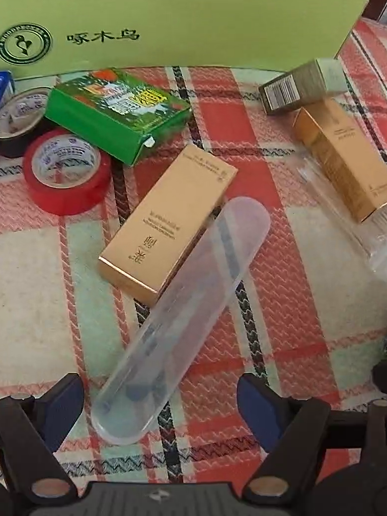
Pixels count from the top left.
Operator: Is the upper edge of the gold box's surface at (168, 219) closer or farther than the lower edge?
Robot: Farther
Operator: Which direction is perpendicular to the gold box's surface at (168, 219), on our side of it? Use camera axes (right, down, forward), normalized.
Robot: (0.20, -0.37, -0.91)
